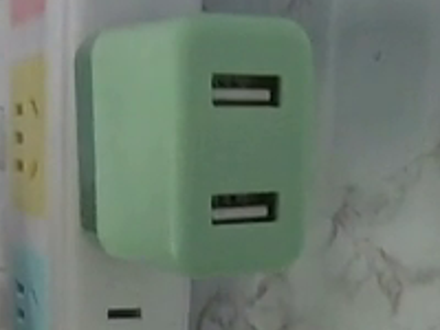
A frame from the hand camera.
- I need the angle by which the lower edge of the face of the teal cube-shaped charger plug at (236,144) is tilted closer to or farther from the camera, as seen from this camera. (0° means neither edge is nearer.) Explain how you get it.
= Normal (right, down, forward): (0.36, 0.03, -0.93)
Result: 0 deg.
